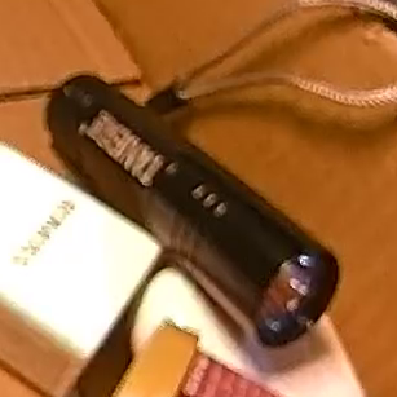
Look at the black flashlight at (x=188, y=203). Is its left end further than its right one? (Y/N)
Y

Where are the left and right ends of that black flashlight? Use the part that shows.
(x=52, y=92) and (x=317, y=321)

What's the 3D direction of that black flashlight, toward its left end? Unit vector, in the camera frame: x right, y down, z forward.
(-0.68, -0.54, 0.50)

